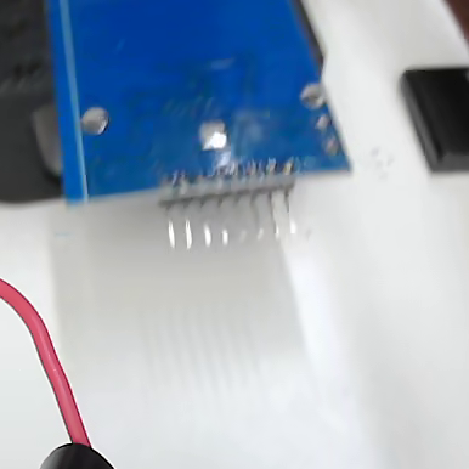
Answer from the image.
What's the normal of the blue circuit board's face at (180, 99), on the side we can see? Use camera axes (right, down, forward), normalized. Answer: x=0.02, y=-0.51, z=-0.86
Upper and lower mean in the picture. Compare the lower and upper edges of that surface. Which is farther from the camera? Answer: Upper.
